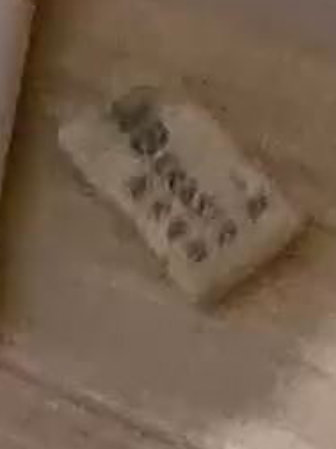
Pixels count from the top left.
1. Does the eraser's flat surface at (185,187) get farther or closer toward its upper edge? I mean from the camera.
farther
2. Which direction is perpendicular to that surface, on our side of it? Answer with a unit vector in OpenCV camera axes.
(-0.06, -0.33, -0.94)
